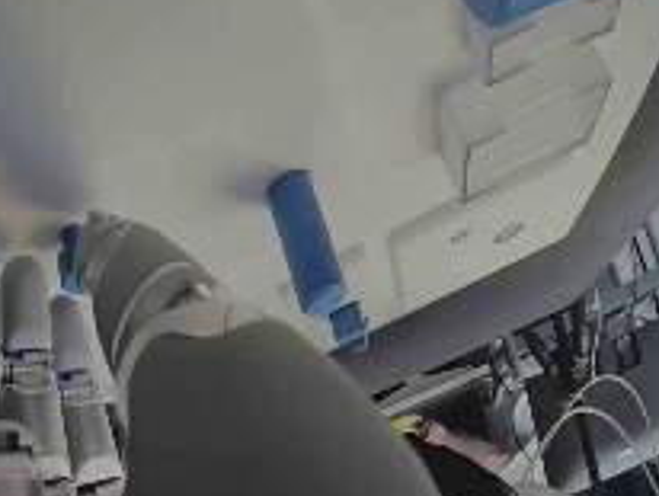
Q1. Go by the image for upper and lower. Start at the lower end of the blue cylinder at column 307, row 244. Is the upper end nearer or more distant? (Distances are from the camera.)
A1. More distant.

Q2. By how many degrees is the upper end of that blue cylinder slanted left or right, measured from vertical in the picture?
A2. Left by 18°.

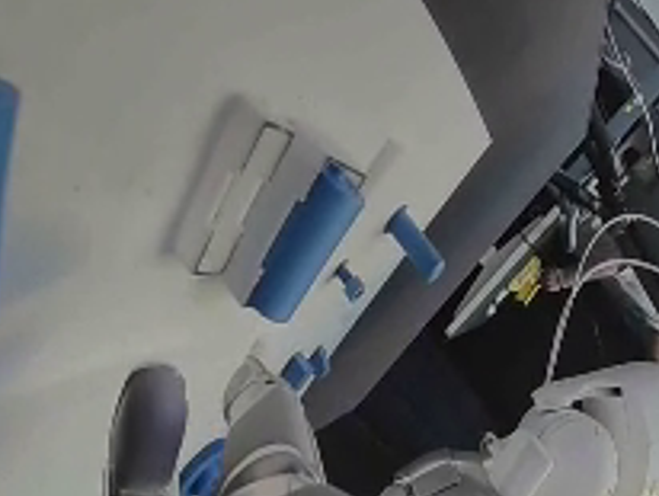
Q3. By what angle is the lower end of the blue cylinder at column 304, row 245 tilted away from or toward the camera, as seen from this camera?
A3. Away by 24°.

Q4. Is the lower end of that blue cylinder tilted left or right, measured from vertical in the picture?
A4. Left.

